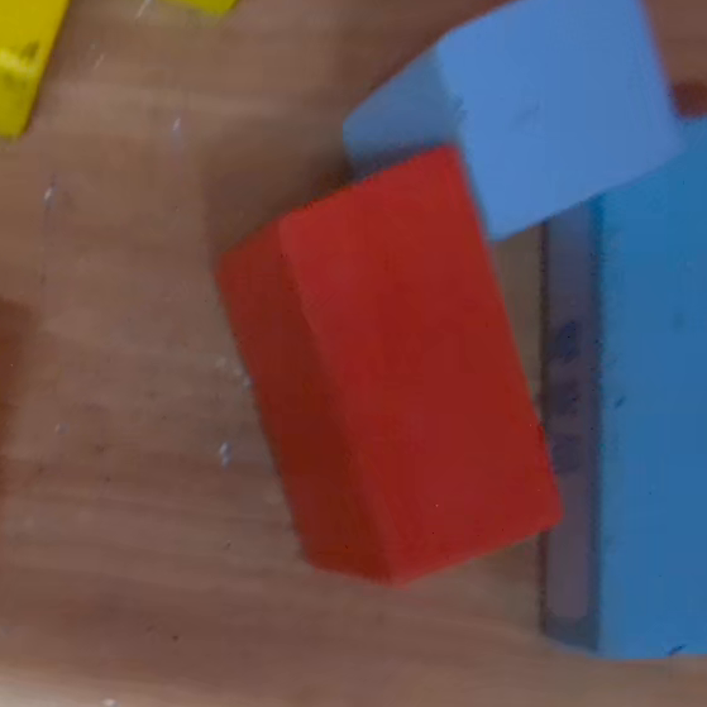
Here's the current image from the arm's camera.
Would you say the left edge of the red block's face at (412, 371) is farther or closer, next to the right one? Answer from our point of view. Closer
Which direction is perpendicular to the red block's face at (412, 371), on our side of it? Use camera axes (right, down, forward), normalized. (0.43, -0.12, -0.89)
